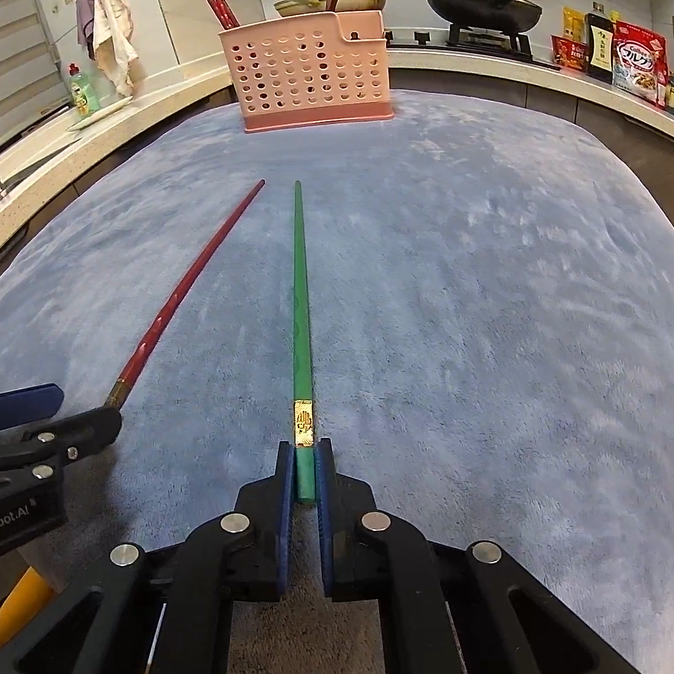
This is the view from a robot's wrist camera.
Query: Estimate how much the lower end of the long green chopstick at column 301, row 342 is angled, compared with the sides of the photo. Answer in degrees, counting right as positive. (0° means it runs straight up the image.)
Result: 2
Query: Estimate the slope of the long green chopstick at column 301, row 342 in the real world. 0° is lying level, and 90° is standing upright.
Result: 2°
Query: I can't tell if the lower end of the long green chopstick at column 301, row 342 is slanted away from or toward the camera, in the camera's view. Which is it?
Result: toward
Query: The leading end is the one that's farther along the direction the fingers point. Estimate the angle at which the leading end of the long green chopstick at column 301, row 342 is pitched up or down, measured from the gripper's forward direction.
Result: 38° up
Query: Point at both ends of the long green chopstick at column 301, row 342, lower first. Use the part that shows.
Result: column 306, row 503 and column 297, row 181
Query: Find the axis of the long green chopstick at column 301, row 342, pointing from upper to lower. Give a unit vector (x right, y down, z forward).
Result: (0.08, 0.75, -0.65)
